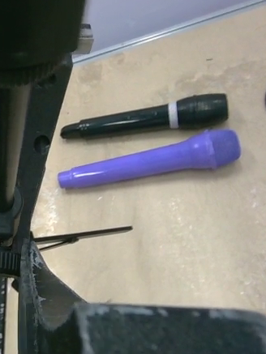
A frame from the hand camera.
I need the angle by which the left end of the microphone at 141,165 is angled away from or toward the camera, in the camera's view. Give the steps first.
Ends: left 58,182; right 239,144
Axis, right to left (right, down, forward): (-0.97, 0.20, 0.15)
Result: 7 degrees away
